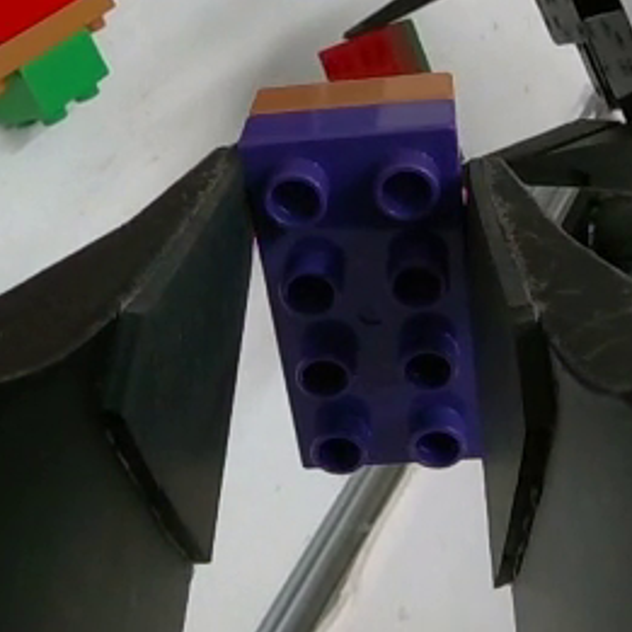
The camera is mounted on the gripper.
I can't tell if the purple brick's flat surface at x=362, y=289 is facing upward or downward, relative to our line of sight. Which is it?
Down.
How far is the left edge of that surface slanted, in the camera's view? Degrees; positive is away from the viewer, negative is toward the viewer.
3
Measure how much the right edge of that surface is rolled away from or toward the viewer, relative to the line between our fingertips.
0 degrees.
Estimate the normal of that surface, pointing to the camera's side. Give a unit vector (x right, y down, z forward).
x=-0.08, y=0.57, z=-0.82
